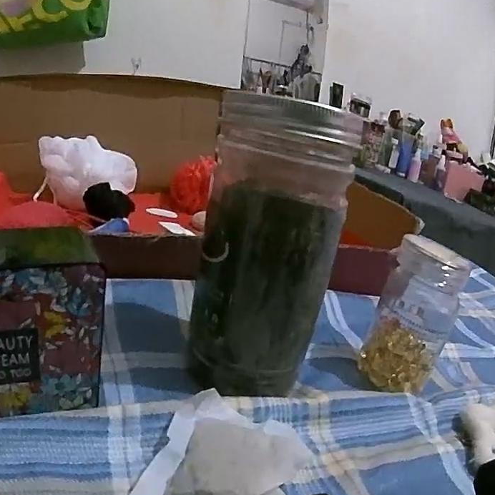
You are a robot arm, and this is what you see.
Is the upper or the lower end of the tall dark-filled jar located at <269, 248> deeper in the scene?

Lower.

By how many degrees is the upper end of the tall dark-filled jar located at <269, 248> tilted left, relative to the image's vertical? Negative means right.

-12

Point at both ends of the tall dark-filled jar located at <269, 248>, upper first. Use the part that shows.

<296, 99> and <231, 398>

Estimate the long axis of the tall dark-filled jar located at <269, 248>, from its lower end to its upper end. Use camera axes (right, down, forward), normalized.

[0.20, -0.94, -0.28]

